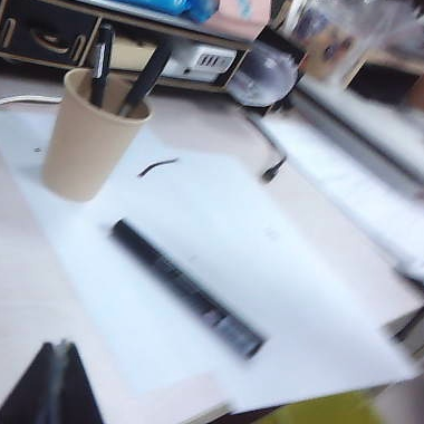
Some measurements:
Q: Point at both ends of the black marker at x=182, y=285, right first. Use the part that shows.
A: x=256, y=352 and x=115, y=224
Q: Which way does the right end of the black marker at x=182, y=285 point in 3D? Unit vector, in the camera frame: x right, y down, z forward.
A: [0.76, 0.62, -0.16]
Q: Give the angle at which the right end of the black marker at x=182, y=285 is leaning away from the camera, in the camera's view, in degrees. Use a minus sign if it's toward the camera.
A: -7
